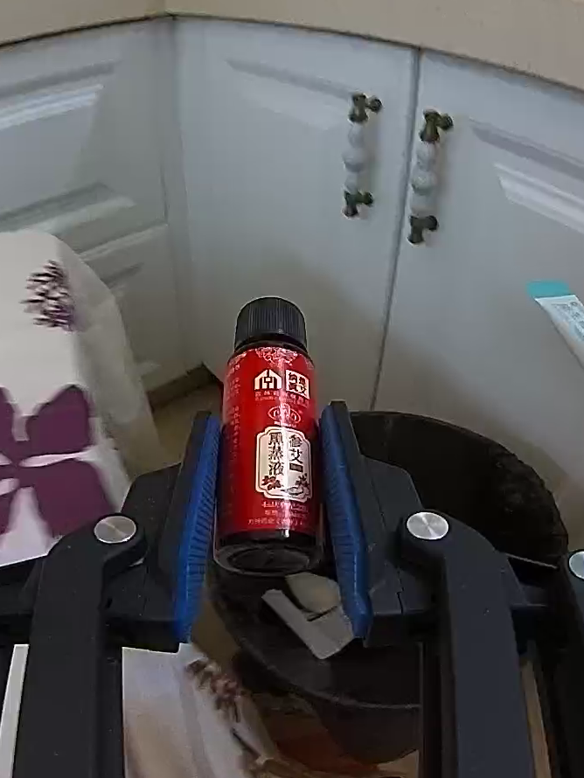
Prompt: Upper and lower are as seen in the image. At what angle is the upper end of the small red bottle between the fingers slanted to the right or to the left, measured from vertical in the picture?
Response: 1 degree right

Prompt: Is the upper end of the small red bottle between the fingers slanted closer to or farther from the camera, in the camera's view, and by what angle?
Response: 32 degrees farther

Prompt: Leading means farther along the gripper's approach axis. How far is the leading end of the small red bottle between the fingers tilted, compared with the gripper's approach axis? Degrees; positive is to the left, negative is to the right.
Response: -2

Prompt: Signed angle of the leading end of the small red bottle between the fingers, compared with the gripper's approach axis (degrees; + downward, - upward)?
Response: -30

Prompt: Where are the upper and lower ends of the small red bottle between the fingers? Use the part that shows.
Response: <273, 298> and <267, 575>

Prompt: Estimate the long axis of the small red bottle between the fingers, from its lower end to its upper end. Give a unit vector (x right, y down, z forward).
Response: (-0.01, -0.82, 0.57)

